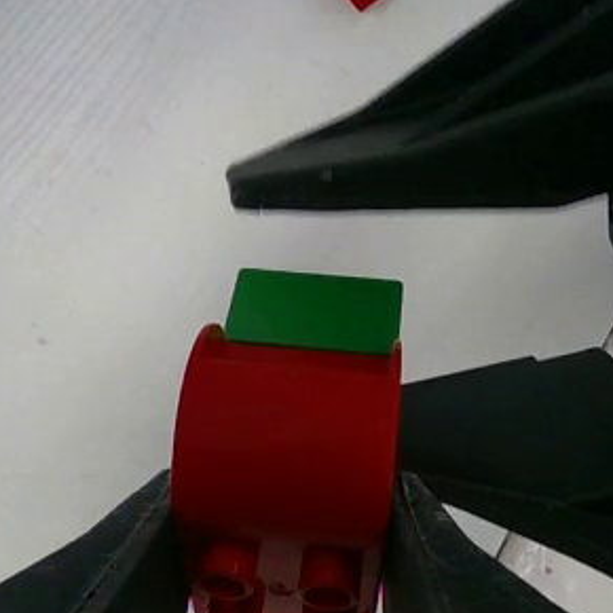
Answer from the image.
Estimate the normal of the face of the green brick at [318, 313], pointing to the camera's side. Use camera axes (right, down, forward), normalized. x=0.01, y=-0.76, z=-0.65
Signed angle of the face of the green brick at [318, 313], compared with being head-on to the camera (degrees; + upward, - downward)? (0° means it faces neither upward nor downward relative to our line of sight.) 49
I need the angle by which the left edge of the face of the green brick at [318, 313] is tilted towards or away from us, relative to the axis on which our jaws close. Towards by 1°
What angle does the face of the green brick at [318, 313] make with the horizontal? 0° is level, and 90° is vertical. 51°
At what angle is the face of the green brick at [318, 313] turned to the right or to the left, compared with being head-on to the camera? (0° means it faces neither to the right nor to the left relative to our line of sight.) Right by 2°
